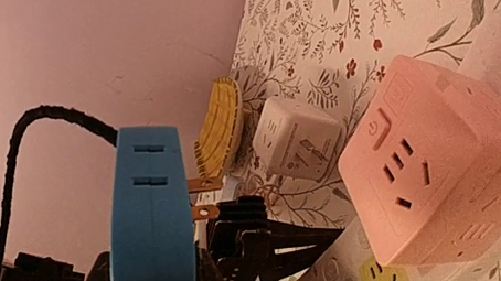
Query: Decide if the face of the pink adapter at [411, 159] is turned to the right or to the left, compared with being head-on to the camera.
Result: to the left
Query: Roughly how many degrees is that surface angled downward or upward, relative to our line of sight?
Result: upward by 12°
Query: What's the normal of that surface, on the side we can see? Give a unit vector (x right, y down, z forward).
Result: (-0.91, -0.20, -0.37)
